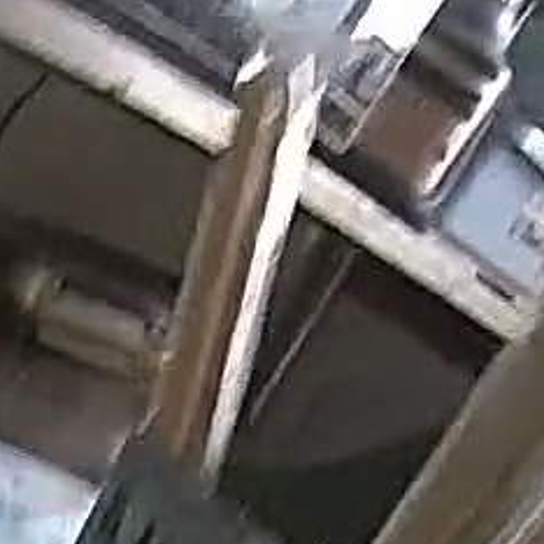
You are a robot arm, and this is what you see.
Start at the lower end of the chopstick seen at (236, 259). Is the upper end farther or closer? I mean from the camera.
farther
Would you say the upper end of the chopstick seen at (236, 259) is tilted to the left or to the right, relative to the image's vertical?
right
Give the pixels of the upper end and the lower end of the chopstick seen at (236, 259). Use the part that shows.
(295, 55) and (175, 466)
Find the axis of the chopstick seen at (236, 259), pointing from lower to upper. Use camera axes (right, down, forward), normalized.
[0.26, -0.90, 0.35]
